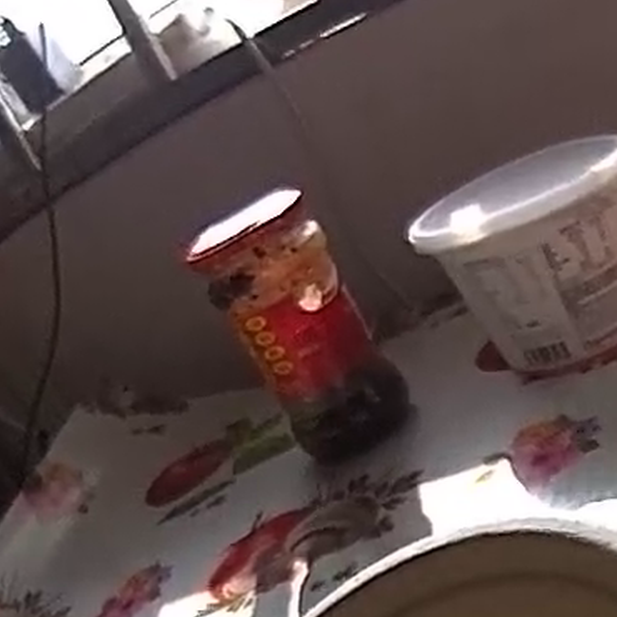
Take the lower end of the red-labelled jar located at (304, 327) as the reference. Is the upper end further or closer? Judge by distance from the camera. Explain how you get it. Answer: Ends: upper (240, 207); lower (371, 447)
Axis, lower to upper (right, down, forward): (-0.47, -0.85, -0.25)
Result: Closer.
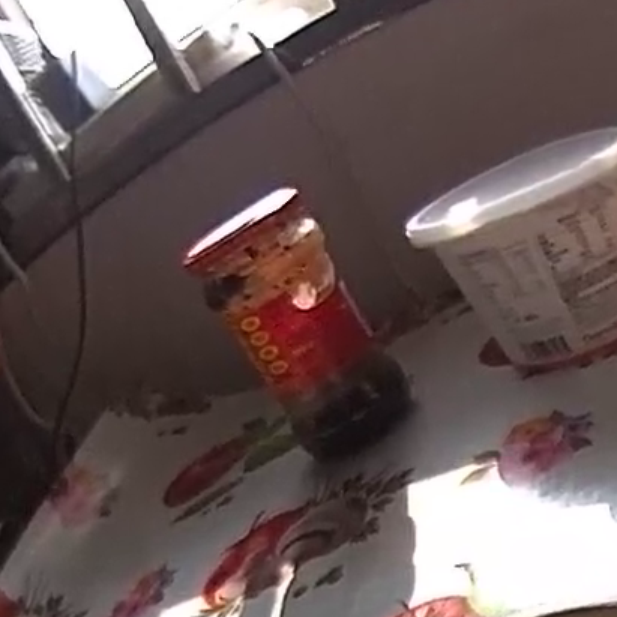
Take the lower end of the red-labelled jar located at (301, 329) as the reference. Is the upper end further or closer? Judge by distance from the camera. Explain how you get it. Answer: Ends: upper (234, 216); lower (370, 442)
Axis, lower to upper (right, down, forward): (-0.51, -0.83, -0.21)
Result: Closer.
